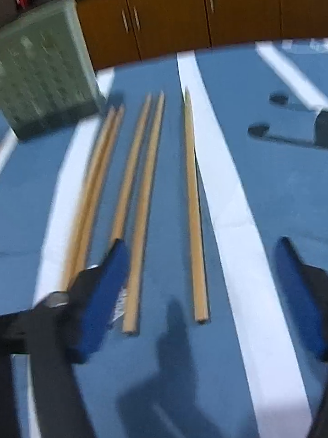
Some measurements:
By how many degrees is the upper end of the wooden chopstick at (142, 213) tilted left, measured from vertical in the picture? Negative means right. -8
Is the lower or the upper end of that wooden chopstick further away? the upper end
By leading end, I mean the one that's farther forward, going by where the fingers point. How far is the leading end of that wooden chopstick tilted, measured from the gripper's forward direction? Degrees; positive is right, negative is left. -2
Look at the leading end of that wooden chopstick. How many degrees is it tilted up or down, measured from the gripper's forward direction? up by 29°
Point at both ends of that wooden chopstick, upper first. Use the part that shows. (162, 93) and (129, 333)
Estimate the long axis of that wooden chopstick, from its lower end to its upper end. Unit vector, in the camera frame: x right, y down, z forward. [0.06, -0.79, 0.60]
